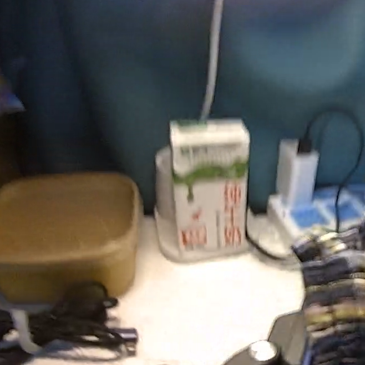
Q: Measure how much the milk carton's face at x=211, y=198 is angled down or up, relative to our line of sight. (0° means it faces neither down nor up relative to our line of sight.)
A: down by 30°
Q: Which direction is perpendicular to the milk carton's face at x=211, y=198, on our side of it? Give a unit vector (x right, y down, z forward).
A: x=0.06, y=0.45, z=-0.89
